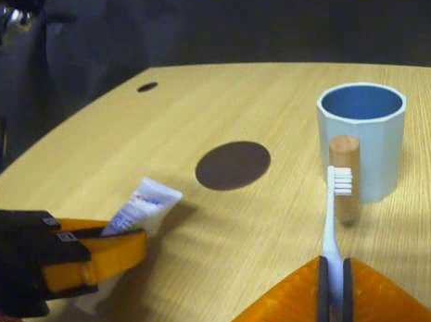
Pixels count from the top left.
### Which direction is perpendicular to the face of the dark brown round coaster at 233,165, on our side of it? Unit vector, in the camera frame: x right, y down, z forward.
(-0.29, -0.75, -0.59)

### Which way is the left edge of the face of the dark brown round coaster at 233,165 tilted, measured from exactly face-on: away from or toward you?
away

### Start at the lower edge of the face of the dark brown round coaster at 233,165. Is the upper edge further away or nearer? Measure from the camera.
further away

